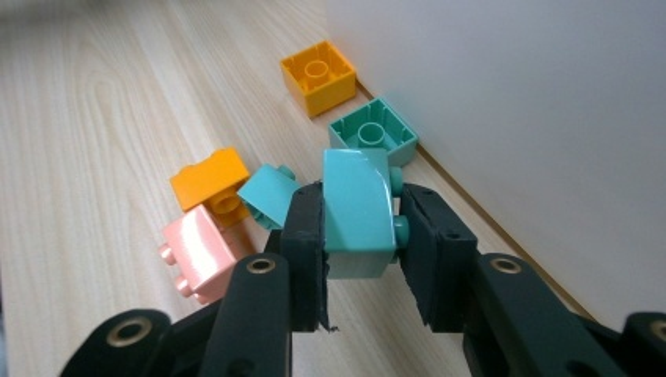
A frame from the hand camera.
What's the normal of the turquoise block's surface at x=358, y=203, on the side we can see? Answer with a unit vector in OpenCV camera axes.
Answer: (0.03, -0.45, -0.89)
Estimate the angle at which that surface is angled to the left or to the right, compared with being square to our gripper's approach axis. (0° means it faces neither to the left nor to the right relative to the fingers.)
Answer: To the right by 2°
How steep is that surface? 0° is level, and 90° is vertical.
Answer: 6°
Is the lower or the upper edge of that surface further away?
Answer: The upper edge
